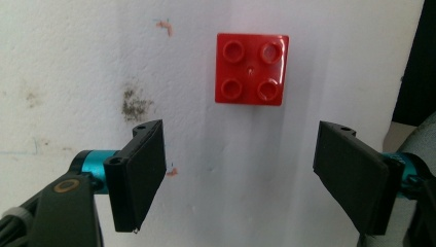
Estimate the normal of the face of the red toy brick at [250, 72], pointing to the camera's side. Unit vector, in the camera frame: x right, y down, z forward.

(-0.03, 0.28, -0.96)

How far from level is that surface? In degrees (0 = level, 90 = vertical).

3 degrees.

